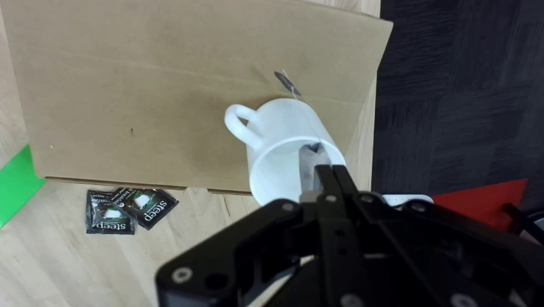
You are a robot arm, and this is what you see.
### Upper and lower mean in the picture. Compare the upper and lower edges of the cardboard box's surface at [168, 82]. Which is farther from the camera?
Lower.

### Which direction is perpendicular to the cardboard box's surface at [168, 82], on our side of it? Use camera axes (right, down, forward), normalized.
[0.13, 0.53, -0.84]

